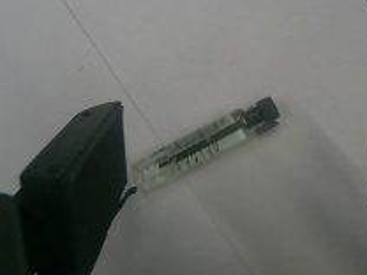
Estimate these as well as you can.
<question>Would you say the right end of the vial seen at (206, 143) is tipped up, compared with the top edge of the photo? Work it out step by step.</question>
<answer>Ends: right (276, 107); left (134, 180)
Result: Yes</answer>
